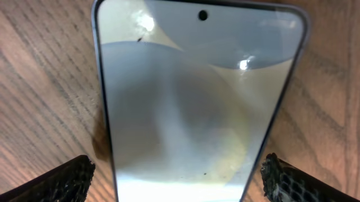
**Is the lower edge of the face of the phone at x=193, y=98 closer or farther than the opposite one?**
farther

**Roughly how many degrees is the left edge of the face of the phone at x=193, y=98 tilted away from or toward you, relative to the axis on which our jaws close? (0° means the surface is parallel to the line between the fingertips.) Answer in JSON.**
{"direction": "toward", "degrees": 1}

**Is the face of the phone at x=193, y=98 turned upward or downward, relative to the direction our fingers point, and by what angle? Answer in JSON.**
{"direction": "none", "degrees": 0}

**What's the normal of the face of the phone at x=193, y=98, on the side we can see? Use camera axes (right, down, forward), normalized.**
(0.00, 0.43, -0.90)

